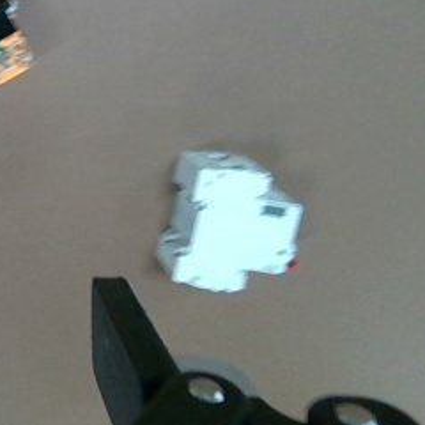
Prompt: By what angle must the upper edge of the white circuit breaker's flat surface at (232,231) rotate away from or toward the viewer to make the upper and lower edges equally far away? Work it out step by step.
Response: Normal (right, down, forward): x=0.36, y=0.36, z=-0.86
Result: Turn it 24° away from the viewer.

